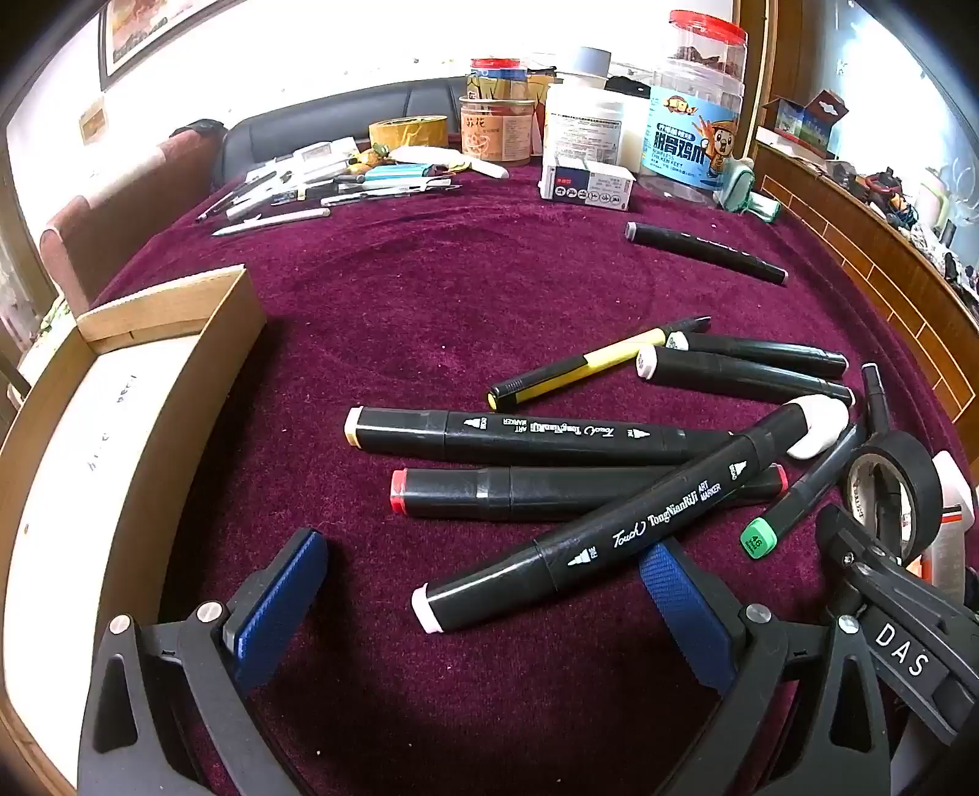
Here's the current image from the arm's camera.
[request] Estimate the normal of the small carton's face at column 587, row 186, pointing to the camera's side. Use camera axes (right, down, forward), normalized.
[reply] (-0.10, 0.76, -0.64)
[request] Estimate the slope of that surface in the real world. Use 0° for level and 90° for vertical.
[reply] 90 degrees.
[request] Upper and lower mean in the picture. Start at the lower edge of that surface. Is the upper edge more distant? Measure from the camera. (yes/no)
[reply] No.
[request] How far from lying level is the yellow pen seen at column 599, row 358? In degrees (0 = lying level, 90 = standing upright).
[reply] 1 degree.
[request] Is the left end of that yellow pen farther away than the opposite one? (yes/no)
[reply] No.
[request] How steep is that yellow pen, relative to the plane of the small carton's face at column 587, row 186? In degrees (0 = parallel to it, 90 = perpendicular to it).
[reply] 33 degrees.
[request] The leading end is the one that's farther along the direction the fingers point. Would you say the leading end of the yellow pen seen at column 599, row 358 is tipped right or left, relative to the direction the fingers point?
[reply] Right.
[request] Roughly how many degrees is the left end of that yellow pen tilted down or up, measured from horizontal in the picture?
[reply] 22 degrees down.
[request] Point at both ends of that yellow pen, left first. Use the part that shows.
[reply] column 488, row 403 and column 709, row 315
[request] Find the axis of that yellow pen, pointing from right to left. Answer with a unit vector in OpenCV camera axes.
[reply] (-0.89, 0.36, -0.30)
